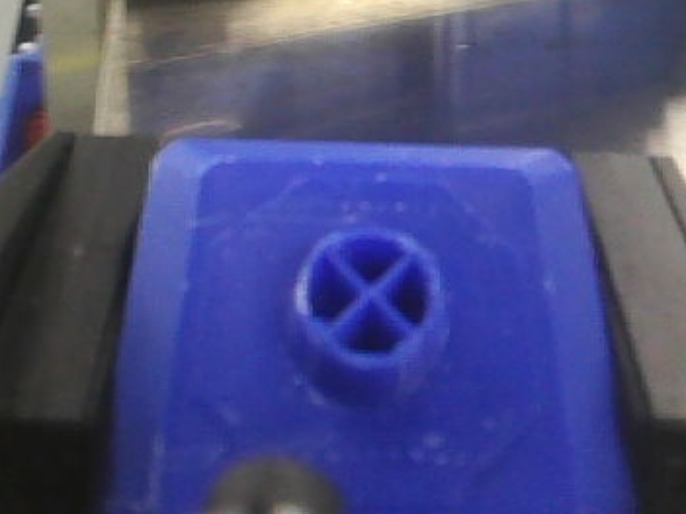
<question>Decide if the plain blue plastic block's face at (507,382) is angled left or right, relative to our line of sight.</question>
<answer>Right.</answer>
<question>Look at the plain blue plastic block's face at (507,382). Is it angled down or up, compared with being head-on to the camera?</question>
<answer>Up.</answer>
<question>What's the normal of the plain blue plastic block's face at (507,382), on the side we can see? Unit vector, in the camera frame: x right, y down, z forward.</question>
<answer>(0.09, -0.49, -0.87)</answer>
